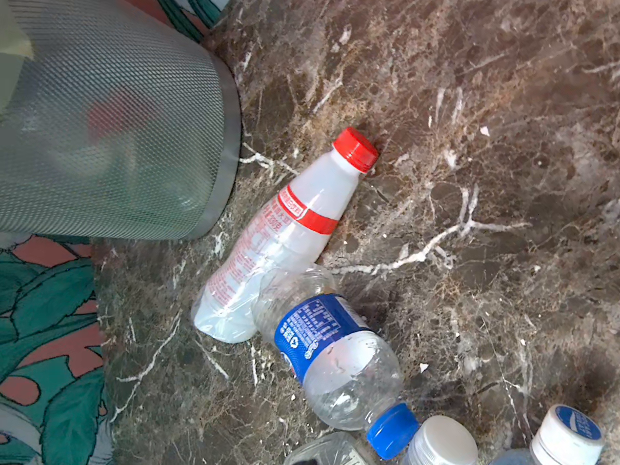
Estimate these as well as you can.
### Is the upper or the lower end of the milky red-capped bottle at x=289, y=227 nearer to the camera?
The upper end.

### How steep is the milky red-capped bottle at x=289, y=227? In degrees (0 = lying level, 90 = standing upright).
14°.

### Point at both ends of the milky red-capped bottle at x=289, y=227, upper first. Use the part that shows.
x=369, y=141 and x=197, y=328

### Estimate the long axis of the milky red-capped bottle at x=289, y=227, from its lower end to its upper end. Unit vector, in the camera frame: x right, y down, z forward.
x=0.63, y=-0.70, z=-0.34

